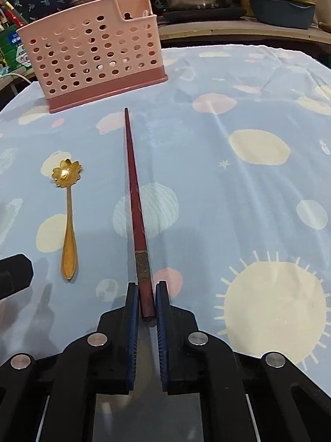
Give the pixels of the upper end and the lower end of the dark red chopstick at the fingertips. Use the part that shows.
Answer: [125, 108] and [149, 324]
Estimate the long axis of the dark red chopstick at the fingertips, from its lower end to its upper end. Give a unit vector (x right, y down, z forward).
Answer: x=-0.16, y=-0.75, z=0.64
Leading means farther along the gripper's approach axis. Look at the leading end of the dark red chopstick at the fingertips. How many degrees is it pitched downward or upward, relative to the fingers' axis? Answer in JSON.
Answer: {"direction": "up", "degrees": 36}
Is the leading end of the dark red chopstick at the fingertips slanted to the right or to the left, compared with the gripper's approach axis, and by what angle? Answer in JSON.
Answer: {"direction": "left", "degrees": 8}
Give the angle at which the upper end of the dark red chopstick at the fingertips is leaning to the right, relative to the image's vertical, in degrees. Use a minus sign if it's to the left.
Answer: -6
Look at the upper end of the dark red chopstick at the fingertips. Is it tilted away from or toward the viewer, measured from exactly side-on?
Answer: Away.
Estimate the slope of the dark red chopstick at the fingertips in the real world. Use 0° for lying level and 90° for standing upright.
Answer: 1 degree.
